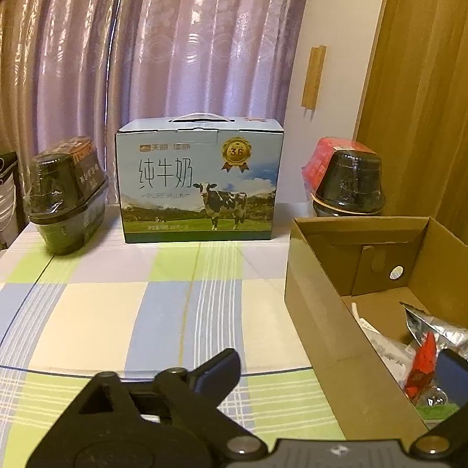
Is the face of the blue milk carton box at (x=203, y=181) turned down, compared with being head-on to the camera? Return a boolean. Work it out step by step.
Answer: Normal (right, down, forward): [0.04, 0.48, -0.88]
Result: true
